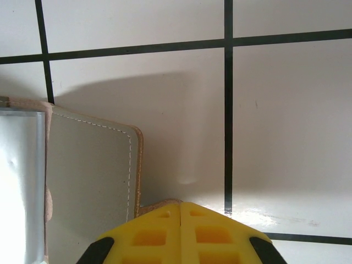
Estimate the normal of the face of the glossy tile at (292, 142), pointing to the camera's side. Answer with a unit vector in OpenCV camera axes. x=-0.17, y=0.16, z=-0.97
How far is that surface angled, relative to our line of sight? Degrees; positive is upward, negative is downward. -12
